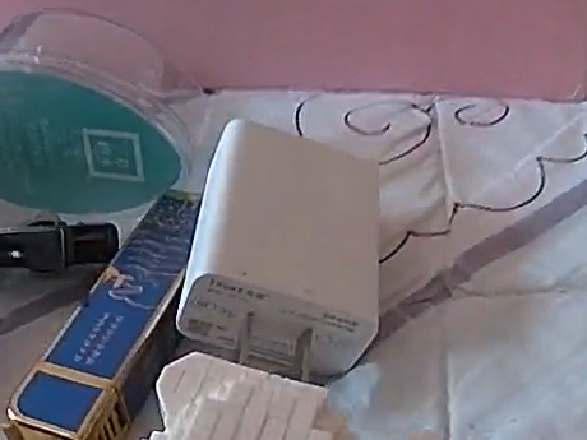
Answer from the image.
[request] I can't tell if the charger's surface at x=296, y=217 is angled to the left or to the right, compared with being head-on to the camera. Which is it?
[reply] right
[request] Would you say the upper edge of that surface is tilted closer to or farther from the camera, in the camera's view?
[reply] farther
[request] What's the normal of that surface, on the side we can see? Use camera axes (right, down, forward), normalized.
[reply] [0.34, -0.66, -0.67]
